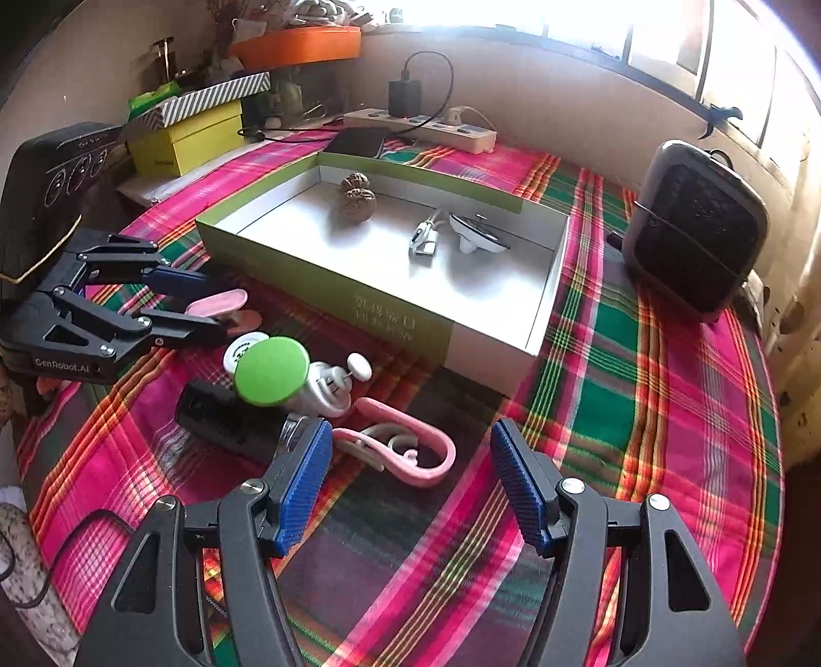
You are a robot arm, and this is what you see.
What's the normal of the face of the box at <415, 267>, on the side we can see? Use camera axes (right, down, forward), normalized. (0.03, -0.62, -0.79)
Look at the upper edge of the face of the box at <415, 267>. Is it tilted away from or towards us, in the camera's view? away from us
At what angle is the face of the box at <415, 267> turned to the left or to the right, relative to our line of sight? 4 degrees to the right
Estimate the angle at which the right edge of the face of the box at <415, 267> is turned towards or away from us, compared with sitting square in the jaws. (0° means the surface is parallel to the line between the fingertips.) 1 degree away from us
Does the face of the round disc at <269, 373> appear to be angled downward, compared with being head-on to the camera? no
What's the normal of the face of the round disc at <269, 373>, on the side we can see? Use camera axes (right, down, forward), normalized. (0.04, -0.64, -0.76)
